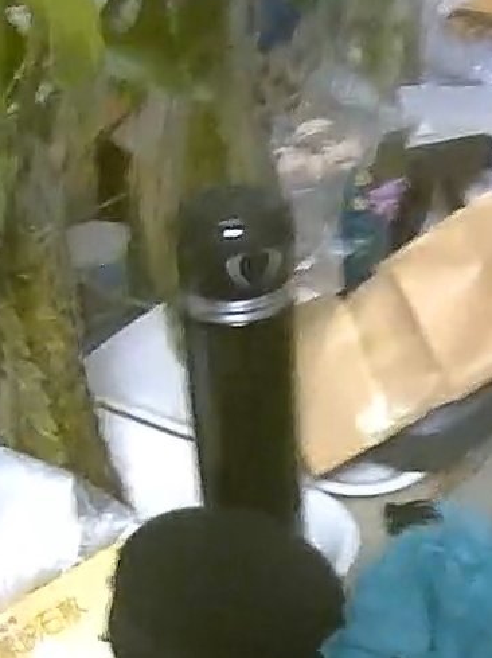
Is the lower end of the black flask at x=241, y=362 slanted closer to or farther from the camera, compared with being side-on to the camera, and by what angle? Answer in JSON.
{"direction": "farther", "degrees": 33}
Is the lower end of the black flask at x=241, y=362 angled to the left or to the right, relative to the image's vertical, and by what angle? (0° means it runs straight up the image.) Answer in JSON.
{"direction": "right", "degrees": 4}
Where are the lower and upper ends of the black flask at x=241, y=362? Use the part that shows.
x=258, y=539 and x=231, y=186
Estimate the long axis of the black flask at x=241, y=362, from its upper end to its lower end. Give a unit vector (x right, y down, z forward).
[0.07, 0.86, 0.50]
